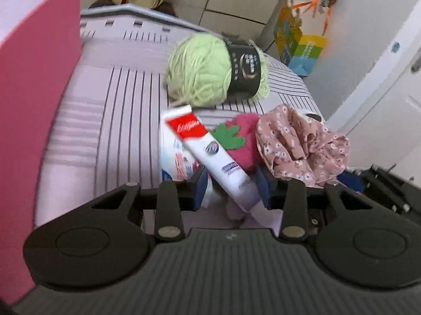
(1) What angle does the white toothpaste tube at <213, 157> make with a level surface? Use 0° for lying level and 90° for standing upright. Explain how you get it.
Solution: Ends: upper <173, 106>; lower <255, 206>
Axis, lower to upper (right, down, forward): [-0.56, -0.70, 0.45]
Up: [0.31, -0.50, -0.81]
Result: 11 deg
